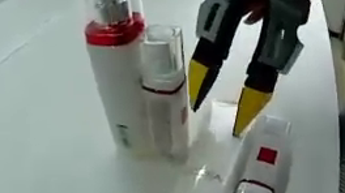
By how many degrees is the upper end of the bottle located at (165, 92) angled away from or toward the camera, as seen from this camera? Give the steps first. Ends: upper (157, 24); lower (173, 160)
Axis, lower to upper (right, down, forward): (-0.08, -0.80, -0.59)
Result: 38 degrees toward.
